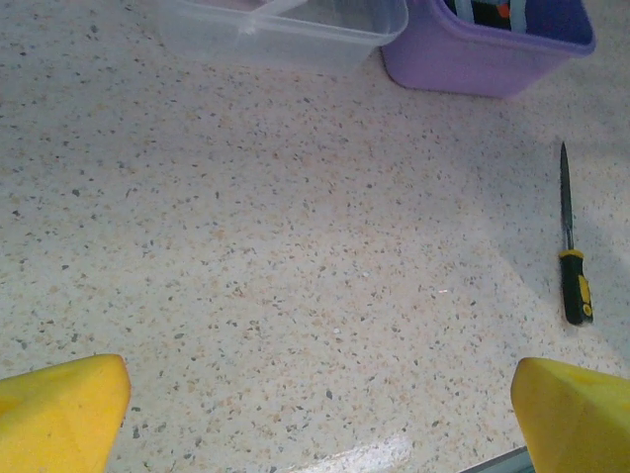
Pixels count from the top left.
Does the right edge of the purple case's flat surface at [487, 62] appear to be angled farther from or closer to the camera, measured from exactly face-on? farther
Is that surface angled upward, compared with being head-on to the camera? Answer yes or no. no
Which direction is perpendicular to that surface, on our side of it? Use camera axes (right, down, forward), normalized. (0.13, 0.98, -0.15)
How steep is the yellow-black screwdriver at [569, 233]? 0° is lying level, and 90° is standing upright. 5°
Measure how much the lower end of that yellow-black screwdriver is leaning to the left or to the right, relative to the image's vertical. 5° right
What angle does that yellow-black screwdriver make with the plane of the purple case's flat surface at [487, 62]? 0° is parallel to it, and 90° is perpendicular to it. 62°
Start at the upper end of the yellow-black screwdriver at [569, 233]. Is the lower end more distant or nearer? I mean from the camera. nearer
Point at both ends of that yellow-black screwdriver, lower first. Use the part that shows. [578, 324] and [560, 143]
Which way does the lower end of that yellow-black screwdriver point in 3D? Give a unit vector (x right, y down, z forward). (-0.22, 0.86, -0.45)
